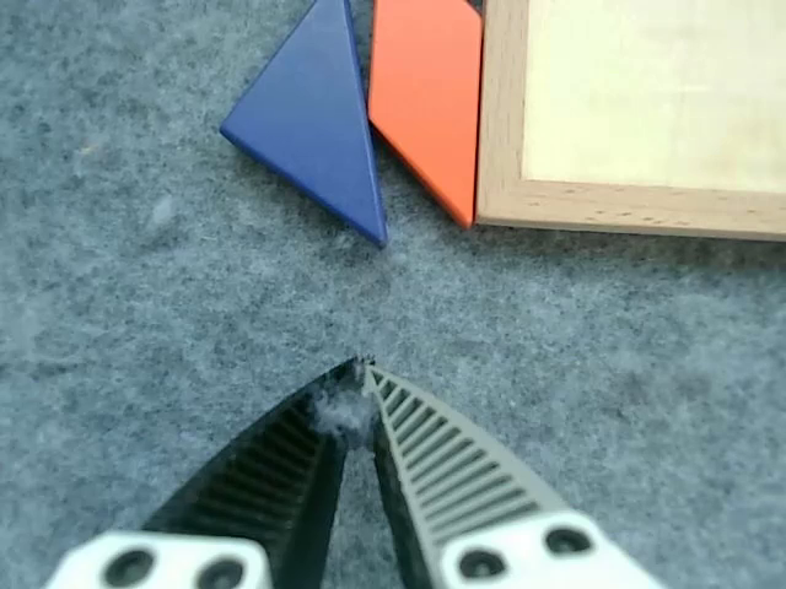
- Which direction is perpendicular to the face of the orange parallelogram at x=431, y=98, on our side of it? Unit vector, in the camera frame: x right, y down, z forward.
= x=-0.03, y=-0.07, z=-1.00
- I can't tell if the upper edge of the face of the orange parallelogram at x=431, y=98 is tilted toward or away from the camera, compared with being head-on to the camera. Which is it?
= away from the camera
